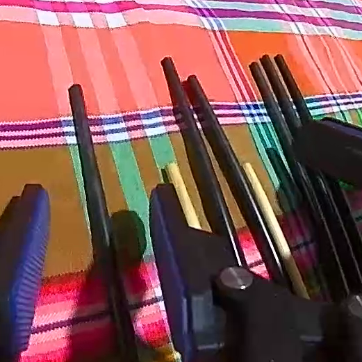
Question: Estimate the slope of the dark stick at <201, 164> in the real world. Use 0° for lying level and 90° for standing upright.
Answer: 1 degree

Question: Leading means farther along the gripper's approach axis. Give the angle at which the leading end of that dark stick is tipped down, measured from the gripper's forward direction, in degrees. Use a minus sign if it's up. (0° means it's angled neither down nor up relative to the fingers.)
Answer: -43

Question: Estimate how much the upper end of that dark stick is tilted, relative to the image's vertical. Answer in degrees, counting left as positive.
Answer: 19

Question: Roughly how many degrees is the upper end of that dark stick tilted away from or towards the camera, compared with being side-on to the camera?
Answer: away by 18 degrees

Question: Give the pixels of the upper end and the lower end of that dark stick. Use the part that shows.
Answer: <164, 58> and <236, 270>

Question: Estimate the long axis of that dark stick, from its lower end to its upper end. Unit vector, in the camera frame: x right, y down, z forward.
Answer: [-0.29, -0.92, 0.27]

